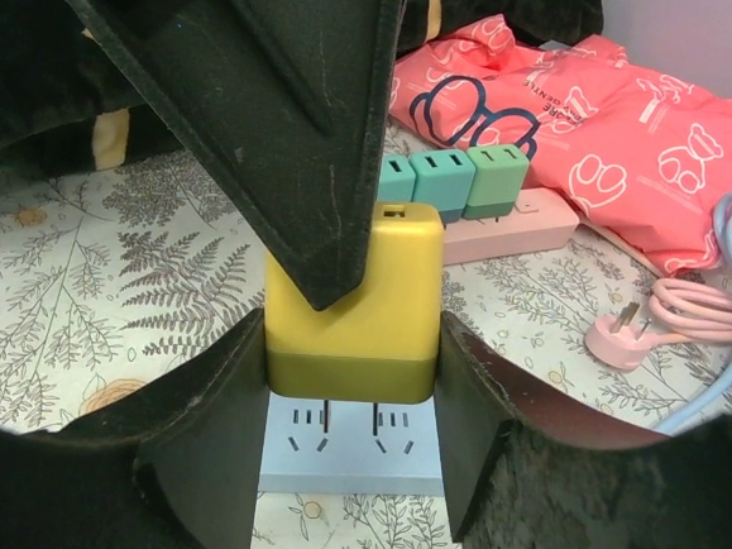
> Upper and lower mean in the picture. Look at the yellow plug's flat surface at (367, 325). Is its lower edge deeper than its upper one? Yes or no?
Yes.
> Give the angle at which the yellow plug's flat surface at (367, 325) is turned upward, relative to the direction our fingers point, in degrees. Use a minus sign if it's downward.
35
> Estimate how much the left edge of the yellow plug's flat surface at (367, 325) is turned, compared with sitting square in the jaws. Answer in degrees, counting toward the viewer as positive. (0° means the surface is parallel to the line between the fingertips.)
-2
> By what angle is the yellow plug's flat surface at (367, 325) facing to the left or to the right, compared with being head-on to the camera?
Left by 1°.
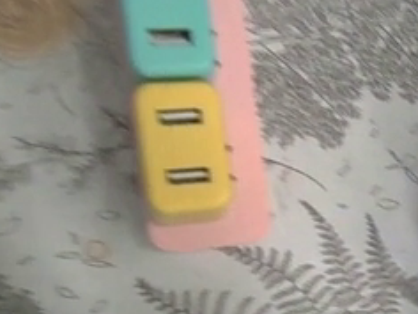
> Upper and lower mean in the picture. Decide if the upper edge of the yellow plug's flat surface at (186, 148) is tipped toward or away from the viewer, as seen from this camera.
Away.
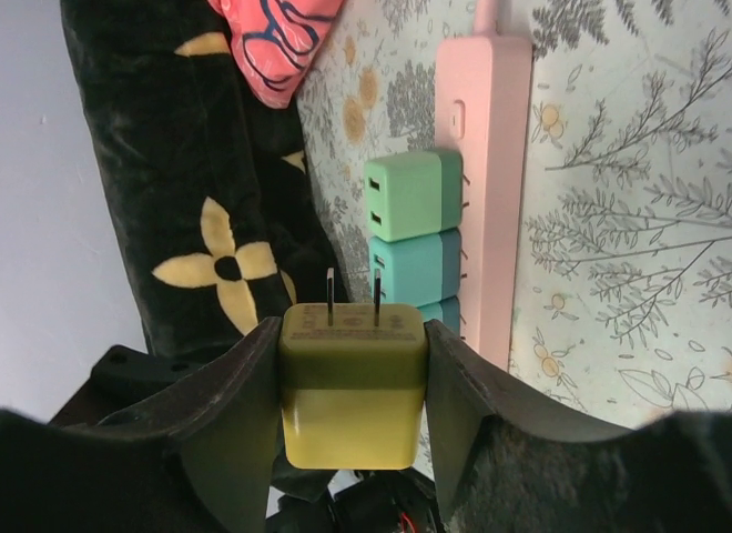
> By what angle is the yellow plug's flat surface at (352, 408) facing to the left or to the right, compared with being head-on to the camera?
Left by 2°.
